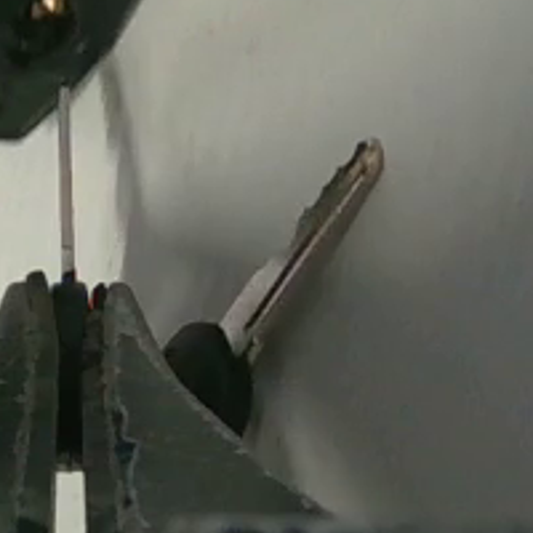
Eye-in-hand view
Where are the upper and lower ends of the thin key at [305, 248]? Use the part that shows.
[382, 144] and [228, 350]
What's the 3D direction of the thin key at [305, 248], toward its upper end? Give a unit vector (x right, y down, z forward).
(0.53, -0.72, -0.44)
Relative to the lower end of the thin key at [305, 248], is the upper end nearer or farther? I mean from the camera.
Nearer
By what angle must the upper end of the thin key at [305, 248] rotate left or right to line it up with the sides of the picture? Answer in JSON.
{"turn": "left", "degrees": 37}
